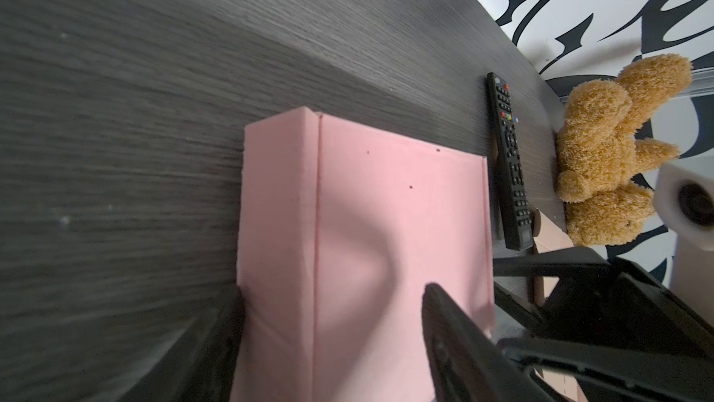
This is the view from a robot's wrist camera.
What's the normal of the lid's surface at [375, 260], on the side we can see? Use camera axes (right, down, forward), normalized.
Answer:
x=0.73, y=0.05, z=-0.69
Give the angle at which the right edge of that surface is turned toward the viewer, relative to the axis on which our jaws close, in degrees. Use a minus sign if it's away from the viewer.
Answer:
-40
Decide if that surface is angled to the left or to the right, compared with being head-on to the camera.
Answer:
to the right
